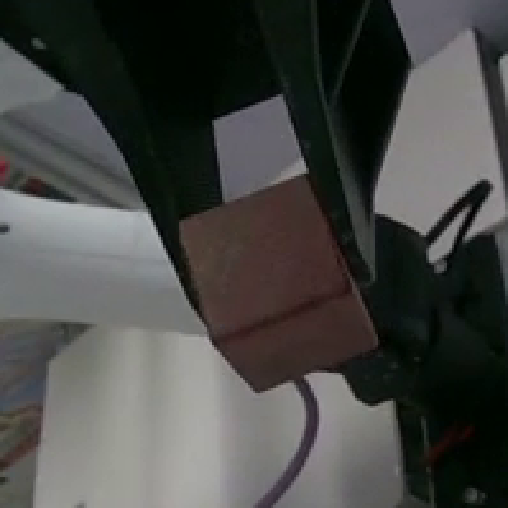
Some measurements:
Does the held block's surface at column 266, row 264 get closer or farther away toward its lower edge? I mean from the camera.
Closer.
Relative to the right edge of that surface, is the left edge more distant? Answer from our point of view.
Yes.
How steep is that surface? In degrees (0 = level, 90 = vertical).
36 deg.
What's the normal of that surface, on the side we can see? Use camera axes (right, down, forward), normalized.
x=-0.28, y=-0.44, z=-0.85
